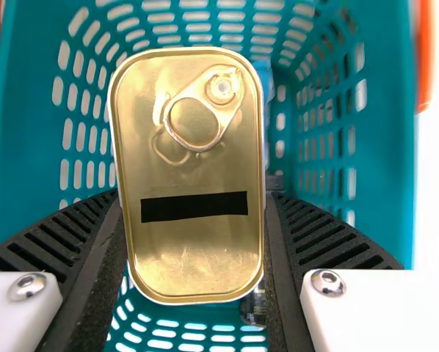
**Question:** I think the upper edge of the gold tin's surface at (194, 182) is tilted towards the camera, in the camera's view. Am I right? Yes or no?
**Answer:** Yes

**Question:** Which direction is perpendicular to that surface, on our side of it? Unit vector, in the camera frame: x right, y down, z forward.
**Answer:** [0.04, 0.13, -0.99]

